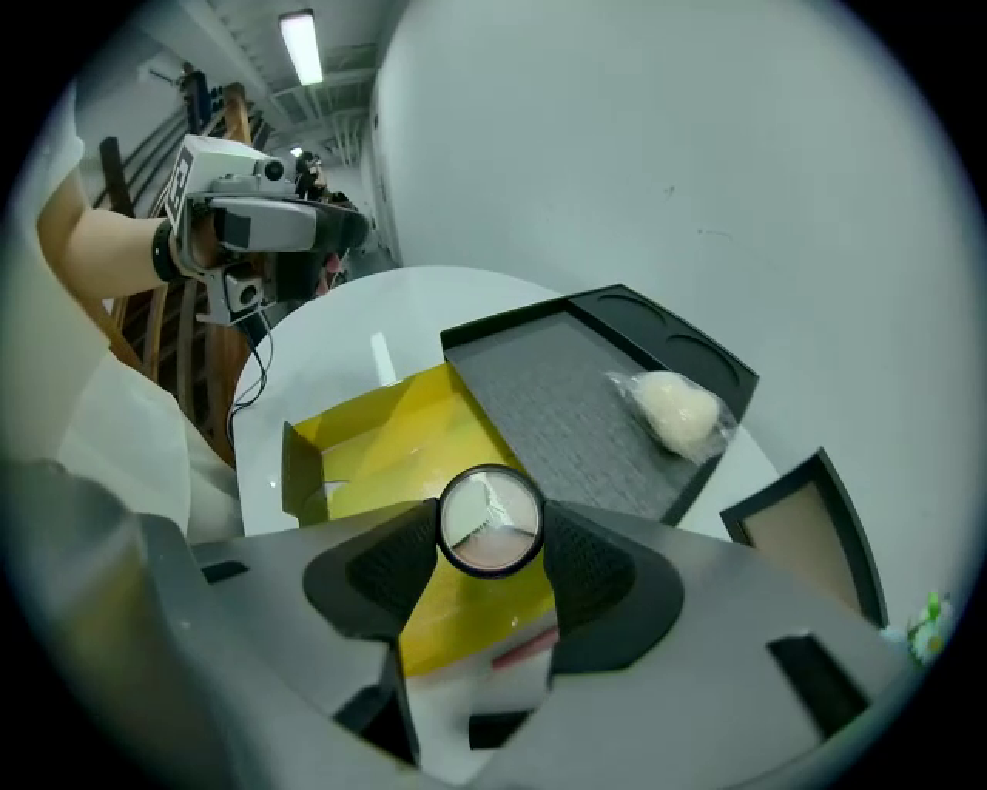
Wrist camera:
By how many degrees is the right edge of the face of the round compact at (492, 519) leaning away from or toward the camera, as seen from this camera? Away from the camera by 1 degree.
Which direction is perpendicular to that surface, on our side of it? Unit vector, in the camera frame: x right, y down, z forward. x=0.03, y=-0.52, z=-0.85
